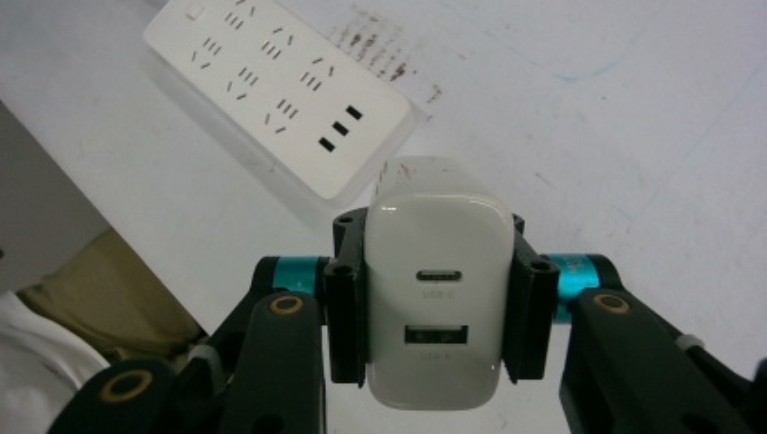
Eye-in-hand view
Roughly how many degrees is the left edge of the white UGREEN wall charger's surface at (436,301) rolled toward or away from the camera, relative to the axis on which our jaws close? 1° away.
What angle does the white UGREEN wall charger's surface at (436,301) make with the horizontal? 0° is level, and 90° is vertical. 28°.
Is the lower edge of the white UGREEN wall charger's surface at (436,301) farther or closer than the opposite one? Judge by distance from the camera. Farther.
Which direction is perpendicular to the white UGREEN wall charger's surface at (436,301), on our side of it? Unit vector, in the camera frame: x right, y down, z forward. x=-0.02, y=0.28, z=-0.96
